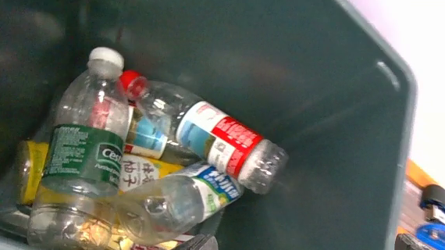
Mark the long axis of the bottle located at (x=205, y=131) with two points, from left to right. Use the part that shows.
(x=120, y=77) and (x=277, y=178)
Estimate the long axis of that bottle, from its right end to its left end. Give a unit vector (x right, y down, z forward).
x=-0.74, y=-0.47, z=0.48
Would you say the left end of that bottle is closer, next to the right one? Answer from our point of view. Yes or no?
No.
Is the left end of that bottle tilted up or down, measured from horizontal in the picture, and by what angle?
33 degrees up.
